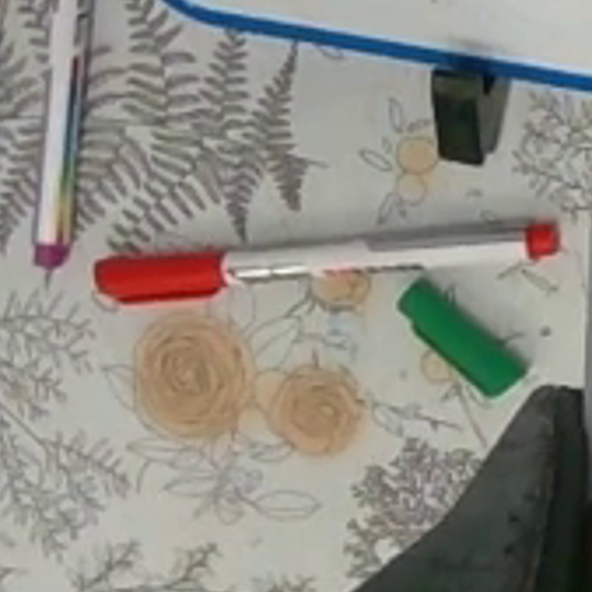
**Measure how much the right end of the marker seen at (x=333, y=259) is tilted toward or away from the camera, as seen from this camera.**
Toward the camera by 22 deg

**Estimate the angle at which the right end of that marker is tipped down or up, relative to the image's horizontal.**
Up by 6 deg

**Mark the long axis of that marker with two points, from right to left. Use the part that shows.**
(x=559, y=237) and (x=95, y=282)

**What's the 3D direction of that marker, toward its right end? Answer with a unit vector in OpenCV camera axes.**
[0.91, -0.08, -0.40]

